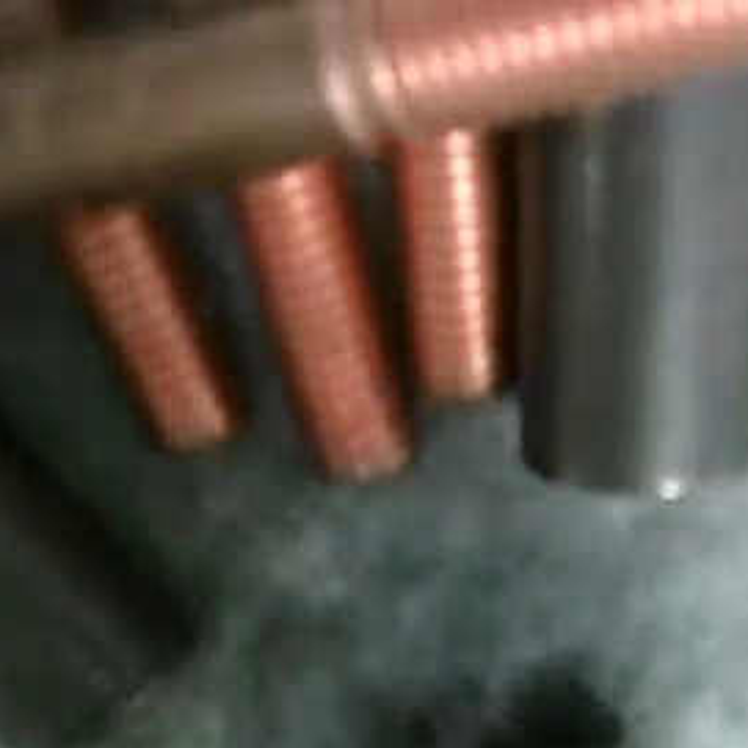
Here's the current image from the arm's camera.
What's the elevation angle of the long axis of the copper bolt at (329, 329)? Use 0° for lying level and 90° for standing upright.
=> 1°
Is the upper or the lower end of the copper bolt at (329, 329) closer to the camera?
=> upper
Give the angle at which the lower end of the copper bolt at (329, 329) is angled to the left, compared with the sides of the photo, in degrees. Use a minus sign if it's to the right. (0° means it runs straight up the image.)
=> -17
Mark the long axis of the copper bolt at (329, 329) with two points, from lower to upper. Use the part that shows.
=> (375, 477) and (279, 169)
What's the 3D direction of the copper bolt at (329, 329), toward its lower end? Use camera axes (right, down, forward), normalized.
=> (0.27, 0.94, 0.22)
